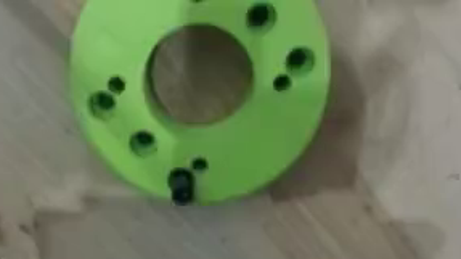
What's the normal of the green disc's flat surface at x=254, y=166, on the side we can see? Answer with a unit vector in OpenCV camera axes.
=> [0.03, 0.29, -0.96]
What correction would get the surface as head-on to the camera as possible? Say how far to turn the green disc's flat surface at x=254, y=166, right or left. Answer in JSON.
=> {"turn": "left", "degrees": 4}
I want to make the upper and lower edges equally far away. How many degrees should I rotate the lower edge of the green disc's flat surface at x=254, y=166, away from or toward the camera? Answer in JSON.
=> {"turn": "toward", "degrees": 20}
